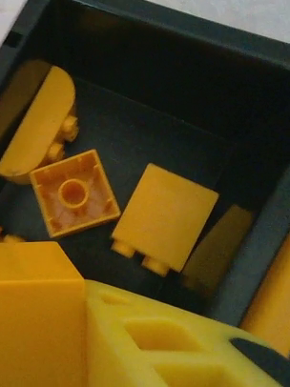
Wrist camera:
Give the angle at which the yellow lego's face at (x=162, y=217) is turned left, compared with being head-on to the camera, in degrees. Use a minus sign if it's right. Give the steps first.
Normal (right, down, forward): x=0.13, y=-0.10, z=-0.99
Result: -10

